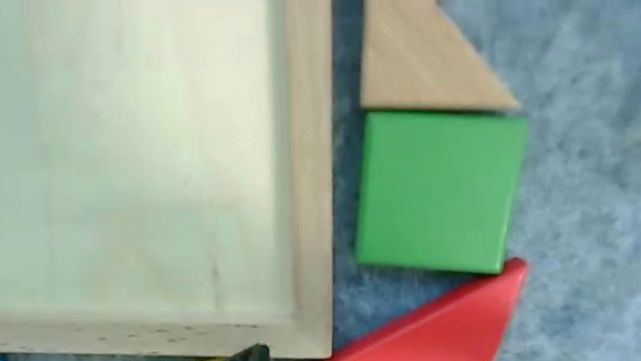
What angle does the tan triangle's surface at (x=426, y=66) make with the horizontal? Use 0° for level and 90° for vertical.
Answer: 1°
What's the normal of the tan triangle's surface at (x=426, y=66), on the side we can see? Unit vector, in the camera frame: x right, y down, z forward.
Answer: (-0.04, 0.13, -0.99)
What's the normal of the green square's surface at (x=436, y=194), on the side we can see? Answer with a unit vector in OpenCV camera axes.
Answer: (-0.06, 0.10, -0.99)
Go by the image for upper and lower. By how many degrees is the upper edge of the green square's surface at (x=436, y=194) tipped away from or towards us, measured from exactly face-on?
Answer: towards by 8°
